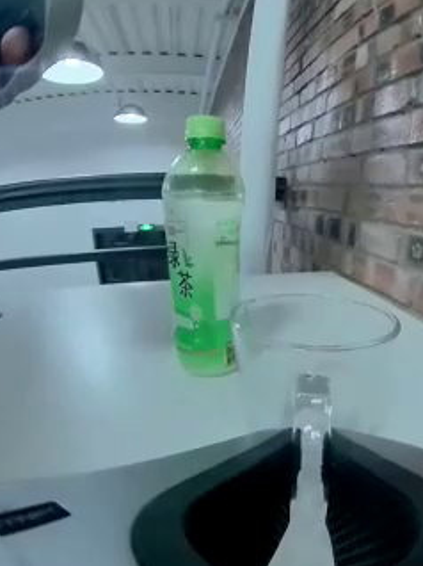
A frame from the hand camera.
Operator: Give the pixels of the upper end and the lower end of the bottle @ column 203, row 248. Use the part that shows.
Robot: column 211, row 116 and column 207, row 375
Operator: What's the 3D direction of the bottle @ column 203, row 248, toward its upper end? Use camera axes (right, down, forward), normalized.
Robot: [0.00, -0.97, -0.25]
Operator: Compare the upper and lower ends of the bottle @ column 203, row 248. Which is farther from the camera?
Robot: The lower end
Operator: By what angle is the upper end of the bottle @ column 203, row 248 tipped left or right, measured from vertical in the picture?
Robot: Right by 1°
